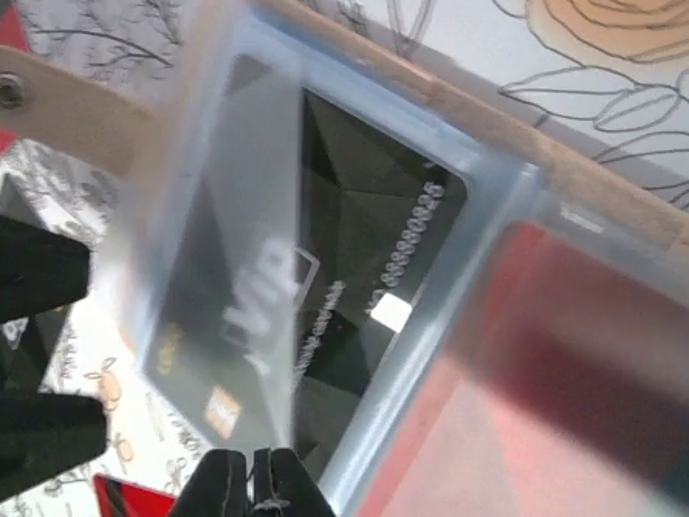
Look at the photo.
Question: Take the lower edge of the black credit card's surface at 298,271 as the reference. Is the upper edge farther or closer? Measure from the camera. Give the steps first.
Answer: Normal (right, down, forward): (-0.57, 0.19, -0.80)
Result: Closer.

